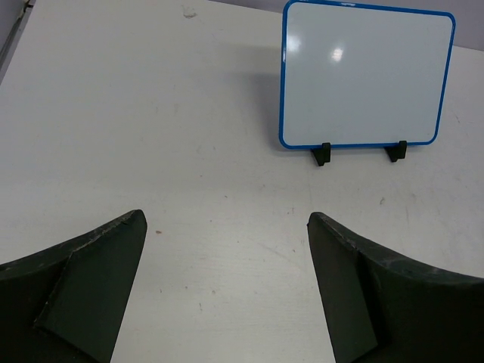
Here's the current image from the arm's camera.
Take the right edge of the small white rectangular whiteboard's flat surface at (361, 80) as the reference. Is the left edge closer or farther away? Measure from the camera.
Closer.

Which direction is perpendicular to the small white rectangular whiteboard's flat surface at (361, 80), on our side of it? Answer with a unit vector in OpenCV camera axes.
[0.24, 0.24, -0.94]

